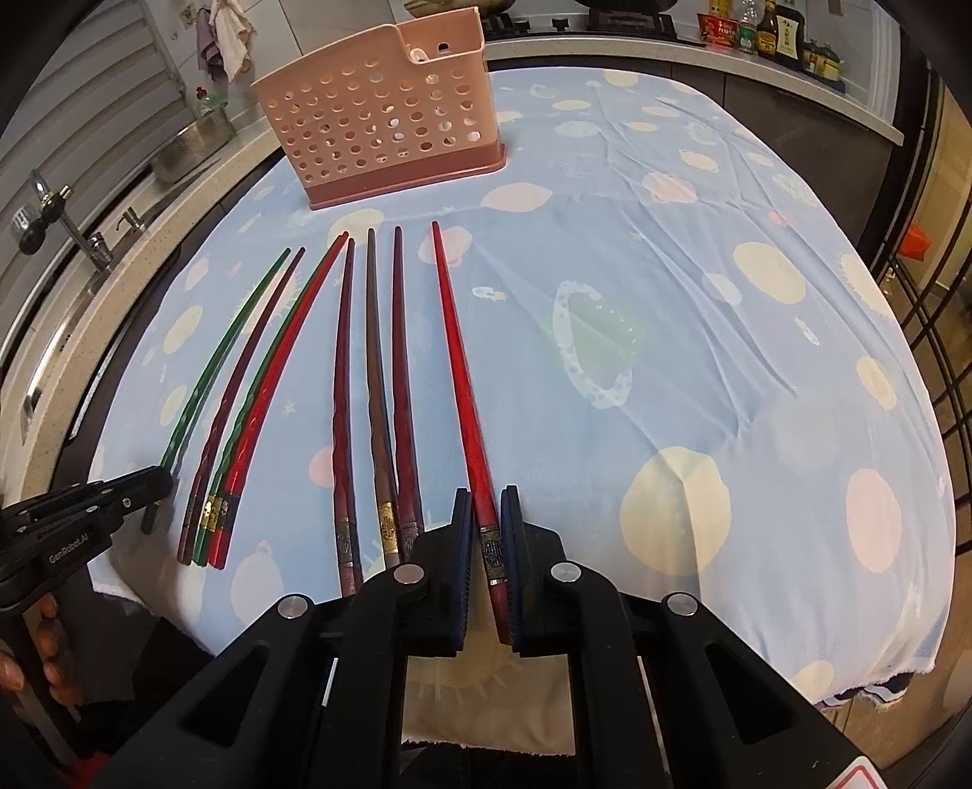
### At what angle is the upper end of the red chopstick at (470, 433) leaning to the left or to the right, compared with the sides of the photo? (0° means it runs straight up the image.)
left by 10°

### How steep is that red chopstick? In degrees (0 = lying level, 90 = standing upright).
3°

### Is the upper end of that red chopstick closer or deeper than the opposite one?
deeper

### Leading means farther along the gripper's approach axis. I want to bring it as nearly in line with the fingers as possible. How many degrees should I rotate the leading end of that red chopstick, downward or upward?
turn it down by 41°

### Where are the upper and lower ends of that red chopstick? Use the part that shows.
(434, 221) and (510, 643)

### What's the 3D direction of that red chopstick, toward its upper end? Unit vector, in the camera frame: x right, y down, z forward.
x=-0.17, y=-0.80, z=0.58

